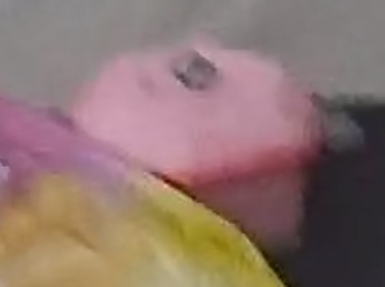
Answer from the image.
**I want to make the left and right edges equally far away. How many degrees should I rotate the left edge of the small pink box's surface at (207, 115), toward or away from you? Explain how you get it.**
Normal (right, down, forward): (0.02, -0.74, -0.67)
Result: turn it away from me by 3°

